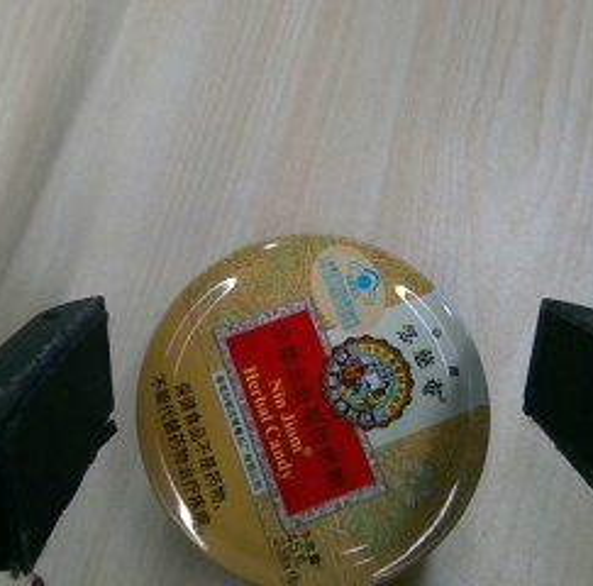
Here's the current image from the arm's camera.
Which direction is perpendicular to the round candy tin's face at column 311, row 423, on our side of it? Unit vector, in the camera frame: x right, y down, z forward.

x=0.05, y=-0.23, z=-0.97

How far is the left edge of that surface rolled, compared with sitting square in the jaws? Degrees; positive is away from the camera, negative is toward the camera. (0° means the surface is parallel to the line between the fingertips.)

0

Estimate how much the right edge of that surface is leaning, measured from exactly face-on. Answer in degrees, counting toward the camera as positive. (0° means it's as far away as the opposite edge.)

-4

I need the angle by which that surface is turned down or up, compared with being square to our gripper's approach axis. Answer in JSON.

{"direction": "up", "degrees": 31}

